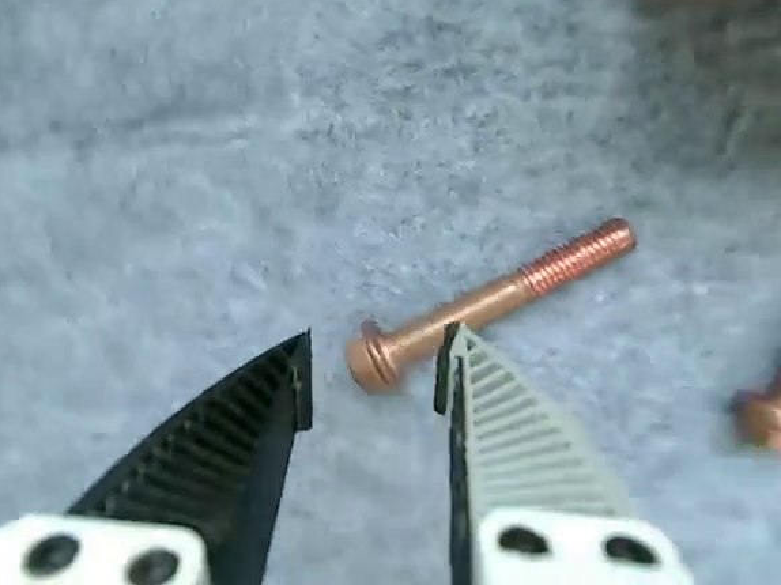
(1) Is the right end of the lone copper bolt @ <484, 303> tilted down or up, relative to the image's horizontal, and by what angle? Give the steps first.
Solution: Ends: right <632, 229>; left <350, 370>
Result: 27° up
